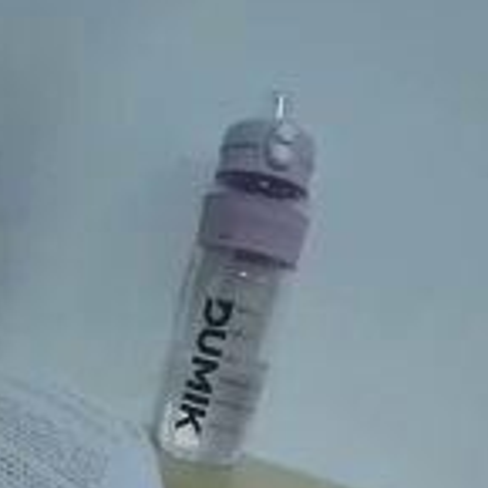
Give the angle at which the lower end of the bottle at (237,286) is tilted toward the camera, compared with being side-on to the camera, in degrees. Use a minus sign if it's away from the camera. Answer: 6
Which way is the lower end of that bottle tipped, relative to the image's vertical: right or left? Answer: left
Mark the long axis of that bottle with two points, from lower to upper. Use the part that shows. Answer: (190,461) and (279,92)
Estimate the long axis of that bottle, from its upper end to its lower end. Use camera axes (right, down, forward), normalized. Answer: (-0.22, 0.96, -0.17)
